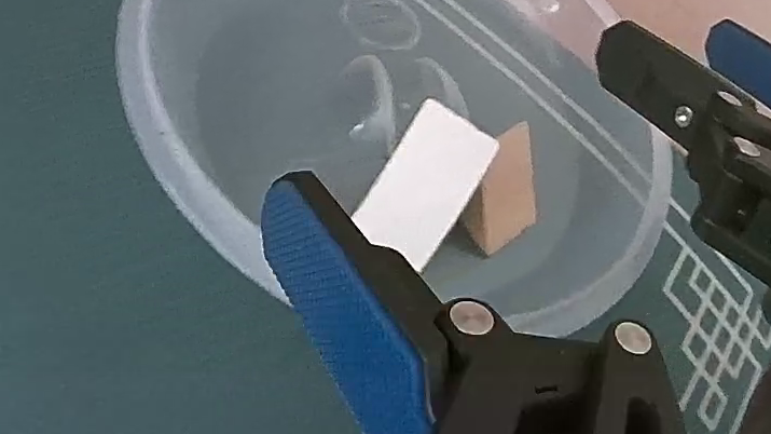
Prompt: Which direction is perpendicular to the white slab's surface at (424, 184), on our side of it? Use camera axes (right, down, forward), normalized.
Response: [-0.02, 0.09, -1.00]

